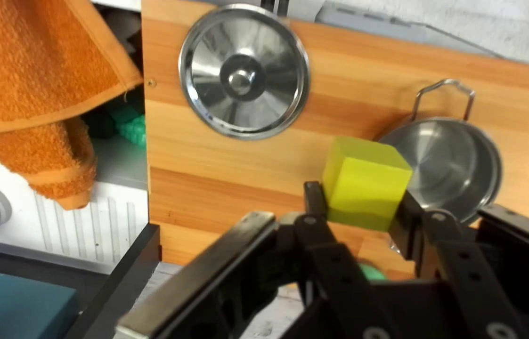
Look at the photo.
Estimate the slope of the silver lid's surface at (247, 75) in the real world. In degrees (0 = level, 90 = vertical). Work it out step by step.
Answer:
Normal (right, down, forward): [-0.20, 0.42, -0.89]
Up: [-0.17, 0.48, -0.86]
Result: 4 degrees.
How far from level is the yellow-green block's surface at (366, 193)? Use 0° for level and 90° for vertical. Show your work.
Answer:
Normal (right, down, forward): [-0.17, 0.41, -0.90]
Up: [-0.17, 0.48, -0.86]
Result: 4 degrees.
